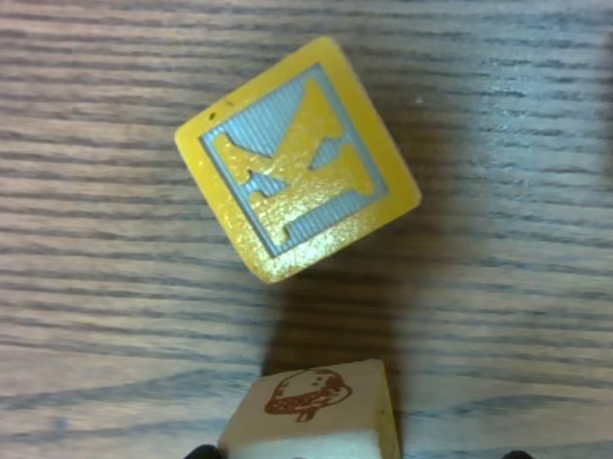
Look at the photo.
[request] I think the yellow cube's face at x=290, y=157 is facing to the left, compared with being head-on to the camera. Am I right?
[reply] yes
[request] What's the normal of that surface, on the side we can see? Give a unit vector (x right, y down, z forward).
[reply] (-0.18, 0.13, -0.97)
